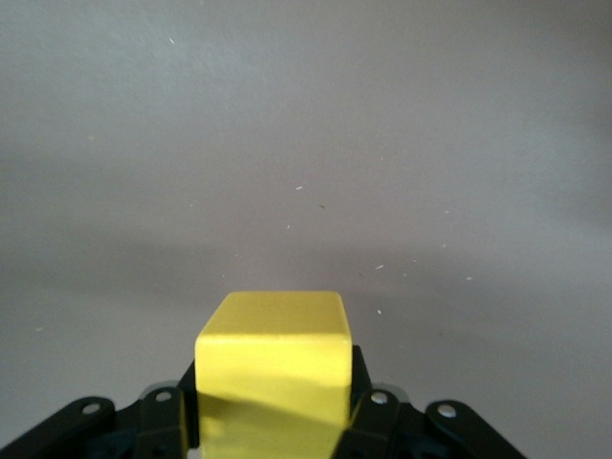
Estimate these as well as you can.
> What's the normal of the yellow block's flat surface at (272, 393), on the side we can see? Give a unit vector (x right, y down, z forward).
(0.00, 0.04, -1.00)
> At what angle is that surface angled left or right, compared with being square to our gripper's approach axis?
0°
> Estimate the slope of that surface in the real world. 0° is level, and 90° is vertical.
8°
